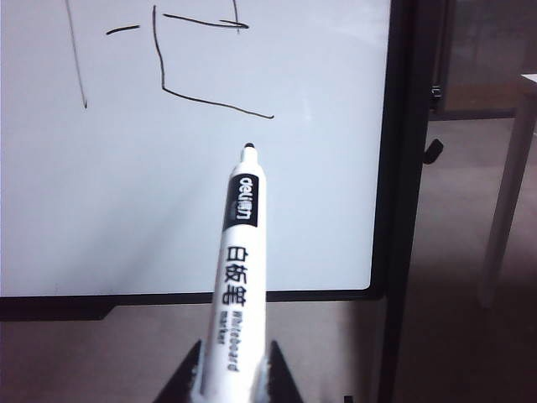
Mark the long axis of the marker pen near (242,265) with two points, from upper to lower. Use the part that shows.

(251,143) and (231,402)

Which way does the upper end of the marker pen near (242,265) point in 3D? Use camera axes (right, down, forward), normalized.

(0.01, -0.66, 0.75)

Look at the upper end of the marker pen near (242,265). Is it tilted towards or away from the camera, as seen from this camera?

Away

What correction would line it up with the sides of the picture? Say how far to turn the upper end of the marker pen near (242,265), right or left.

Turn it 4 deg left

